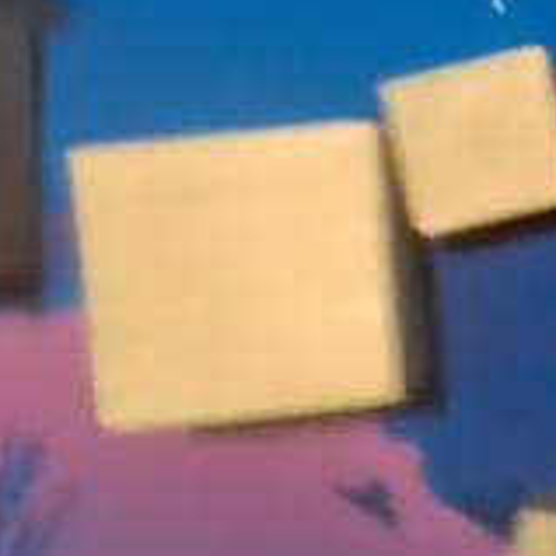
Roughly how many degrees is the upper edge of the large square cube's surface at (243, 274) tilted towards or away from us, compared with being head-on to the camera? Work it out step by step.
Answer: Normal (right, down, forward): [-0.19, 0.08, -0.98]
Result: towards us by 5 degrees
